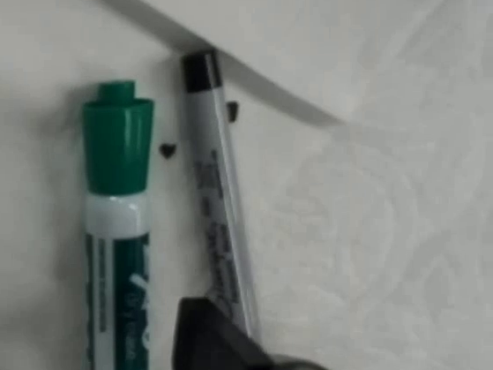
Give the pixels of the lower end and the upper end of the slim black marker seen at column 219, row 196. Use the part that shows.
column 241, row 340 and column 196, row 51

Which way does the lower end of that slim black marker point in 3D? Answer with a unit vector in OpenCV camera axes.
[0.14, 0.94, 0.30]

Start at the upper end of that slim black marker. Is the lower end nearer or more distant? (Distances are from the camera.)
More distant

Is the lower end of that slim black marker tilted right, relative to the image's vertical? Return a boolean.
True

